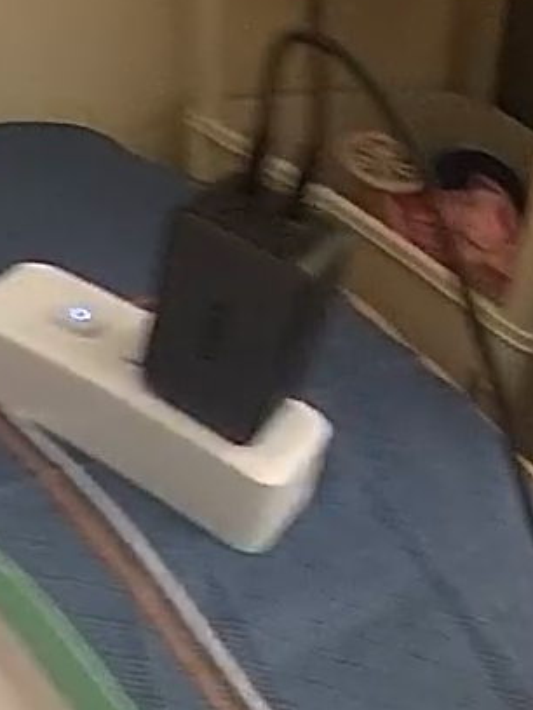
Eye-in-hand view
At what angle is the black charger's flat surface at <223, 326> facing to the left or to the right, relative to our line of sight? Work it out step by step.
Normal (right, down, forward): (-0.33, 0.42, -0.84)
Result: to the left by 23°
